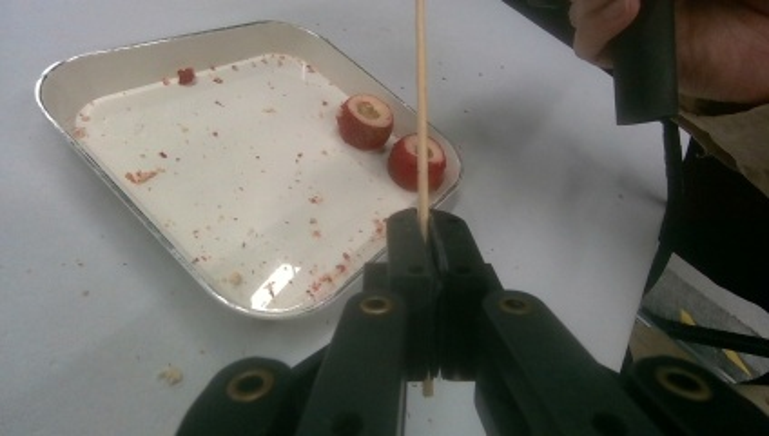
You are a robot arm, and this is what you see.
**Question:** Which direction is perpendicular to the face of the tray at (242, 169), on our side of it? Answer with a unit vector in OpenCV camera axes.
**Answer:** [0.35, -0.58, -0.74]

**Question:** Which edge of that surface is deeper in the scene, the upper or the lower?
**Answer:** upper

